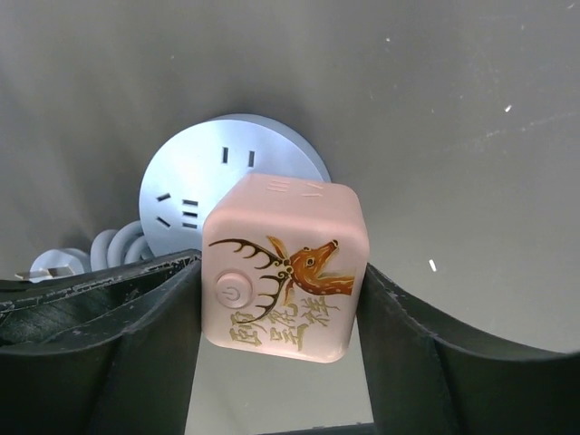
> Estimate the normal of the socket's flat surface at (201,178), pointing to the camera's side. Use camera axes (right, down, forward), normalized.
[-0.15, 0.36, -0.92]
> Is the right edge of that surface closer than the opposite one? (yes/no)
yes
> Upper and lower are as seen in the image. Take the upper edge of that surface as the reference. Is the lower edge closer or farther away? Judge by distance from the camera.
farther away
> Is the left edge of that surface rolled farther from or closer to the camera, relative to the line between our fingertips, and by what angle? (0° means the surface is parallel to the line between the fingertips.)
9 degrees farther from the camera
